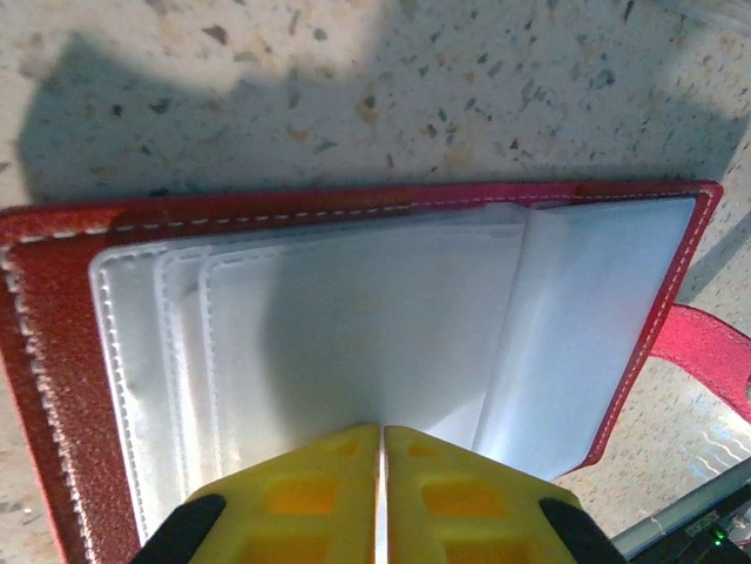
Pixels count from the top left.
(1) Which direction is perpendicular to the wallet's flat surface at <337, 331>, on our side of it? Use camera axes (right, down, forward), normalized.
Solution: (0.46, 0.43, -0.78)
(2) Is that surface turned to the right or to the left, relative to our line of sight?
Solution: to the right
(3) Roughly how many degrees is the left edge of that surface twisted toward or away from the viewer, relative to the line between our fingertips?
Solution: toward the viewer by 28 degrees
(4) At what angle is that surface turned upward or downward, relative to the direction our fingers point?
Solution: downward by 2 degrees
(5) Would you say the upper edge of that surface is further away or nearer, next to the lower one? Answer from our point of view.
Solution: nearer
